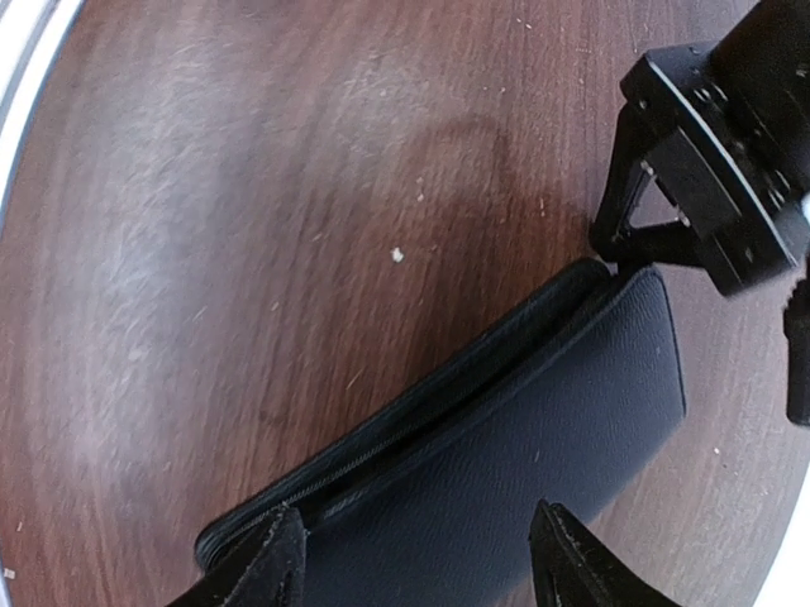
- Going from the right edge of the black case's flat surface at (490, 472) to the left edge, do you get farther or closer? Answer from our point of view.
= Closer.
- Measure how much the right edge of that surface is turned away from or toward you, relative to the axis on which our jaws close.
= Away by 15 degrees.
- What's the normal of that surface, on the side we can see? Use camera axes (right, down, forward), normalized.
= [0.23, 0.07, -0.97]
